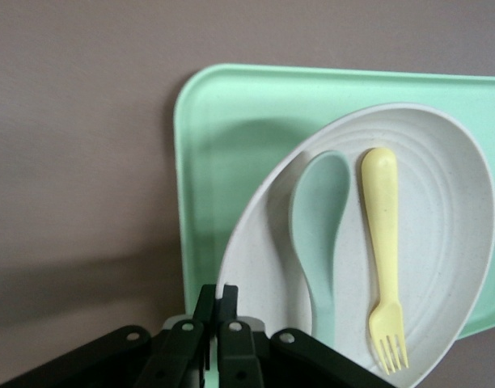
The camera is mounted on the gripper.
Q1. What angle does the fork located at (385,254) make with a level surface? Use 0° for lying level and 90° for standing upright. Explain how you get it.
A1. Ends: upper (378,148); lower (392,374)
Axis, lower to upper (right, down, forward): x=-0.18, y=-0.95, z=-0.26
Up: x=0.37, y=0.19, z=-0.91
Result: 1°

